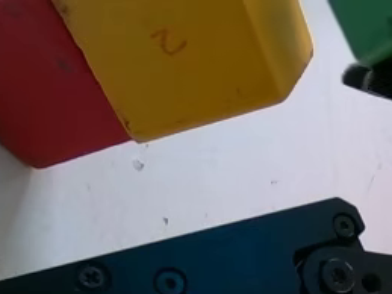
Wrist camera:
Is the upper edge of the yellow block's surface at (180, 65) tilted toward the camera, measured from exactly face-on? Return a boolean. True
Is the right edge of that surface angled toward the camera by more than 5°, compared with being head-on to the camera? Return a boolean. True
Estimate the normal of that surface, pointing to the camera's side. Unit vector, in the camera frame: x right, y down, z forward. [-0.29, 0.53, -0.80]
